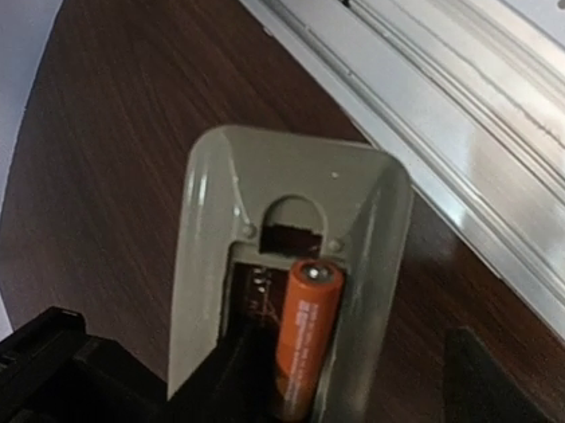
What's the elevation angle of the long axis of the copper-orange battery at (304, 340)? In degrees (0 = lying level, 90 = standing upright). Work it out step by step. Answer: Ends: upper (320, 259); lower (287, 422)
Axis, lower to upper (right, down, forward): [0.15, -0.91, -0.38]
Up: [-0.65, 0.12, -0.75]
Result: 5°
